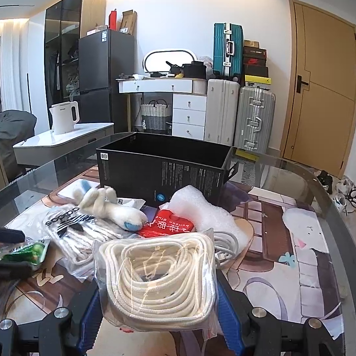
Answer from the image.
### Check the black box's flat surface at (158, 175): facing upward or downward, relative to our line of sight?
Down

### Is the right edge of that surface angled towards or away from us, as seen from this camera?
Towards

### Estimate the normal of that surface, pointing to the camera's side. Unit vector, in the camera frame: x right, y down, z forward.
[-0.33, 0.36, -0.87]

